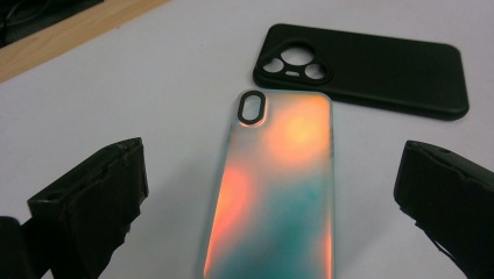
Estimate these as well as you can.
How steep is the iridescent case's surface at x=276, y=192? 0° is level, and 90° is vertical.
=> 1°
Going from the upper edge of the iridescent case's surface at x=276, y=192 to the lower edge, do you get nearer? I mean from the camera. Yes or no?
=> Yes
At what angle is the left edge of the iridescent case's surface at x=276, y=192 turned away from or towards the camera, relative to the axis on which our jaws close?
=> Away from the camera by 3°
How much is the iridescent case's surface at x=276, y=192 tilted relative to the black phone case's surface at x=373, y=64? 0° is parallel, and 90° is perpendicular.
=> 0°
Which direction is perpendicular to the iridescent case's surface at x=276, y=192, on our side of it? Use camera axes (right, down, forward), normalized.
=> [-0.05, -0.48, -0.88]
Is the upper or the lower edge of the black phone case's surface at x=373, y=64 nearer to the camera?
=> The lower edge
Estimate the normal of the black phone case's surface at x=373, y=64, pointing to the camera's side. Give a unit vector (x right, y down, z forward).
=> [-0.05, -0.48, -0.88]
